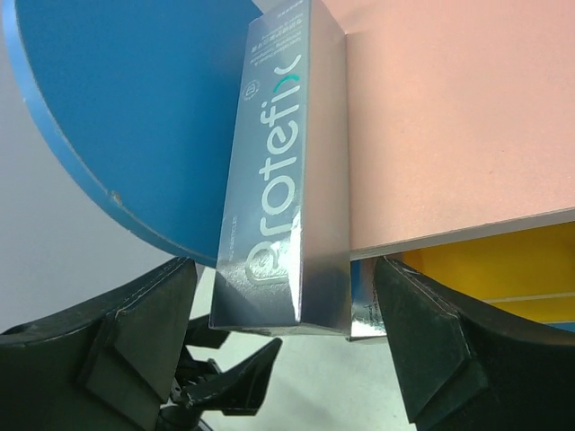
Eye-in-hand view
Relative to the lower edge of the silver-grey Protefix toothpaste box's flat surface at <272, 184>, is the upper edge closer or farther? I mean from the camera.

farther

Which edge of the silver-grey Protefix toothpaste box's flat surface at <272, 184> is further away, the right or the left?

left

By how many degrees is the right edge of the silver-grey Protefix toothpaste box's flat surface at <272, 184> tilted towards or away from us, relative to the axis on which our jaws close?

36° towards

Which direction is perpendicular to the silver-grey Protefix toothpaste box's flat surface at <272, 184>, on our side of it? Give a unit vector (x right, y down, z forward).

x=-0.58, y=-0.34, z=-0.74

